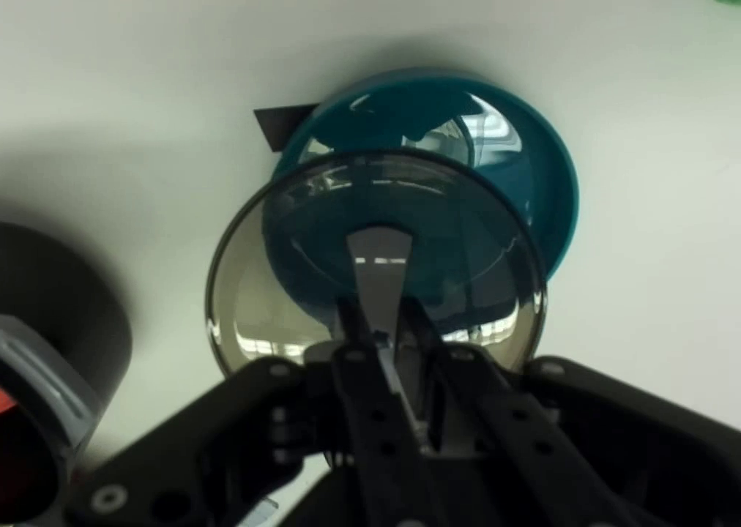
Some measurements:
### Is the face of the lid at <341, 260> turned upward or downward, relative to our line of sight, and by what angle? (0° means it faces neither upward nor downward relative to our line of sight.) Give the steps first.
Normal (right, down, forward): [0.04, 0.37, -0.93]
Result: down by 21 degrees

